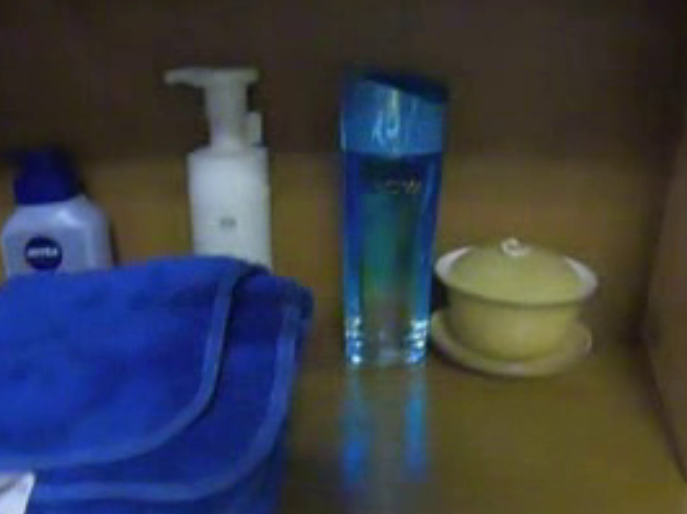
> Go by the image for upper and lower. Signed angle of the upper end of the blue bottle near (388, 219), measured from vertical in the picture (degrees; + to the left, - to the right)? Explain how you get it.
Ends: upper (395, 73); lower (382, 366)
Result: -3
